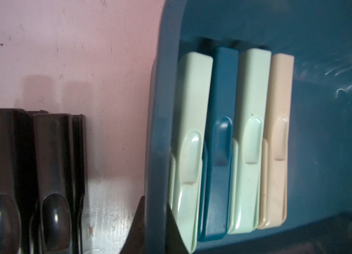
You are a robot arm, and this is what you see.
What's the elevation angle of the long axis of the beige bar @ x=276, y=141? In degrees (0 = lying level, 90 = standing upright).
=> 2 degrees
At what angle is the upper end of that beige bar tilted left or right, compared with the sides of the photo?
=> 3 degrees right
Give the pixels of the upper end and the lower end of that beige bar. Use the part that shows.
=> x=281, y=52 and x=270, y=233
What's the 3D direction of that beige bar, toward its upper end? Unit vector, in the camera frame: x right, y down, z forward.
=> [0.03, -1.00, -0.06]
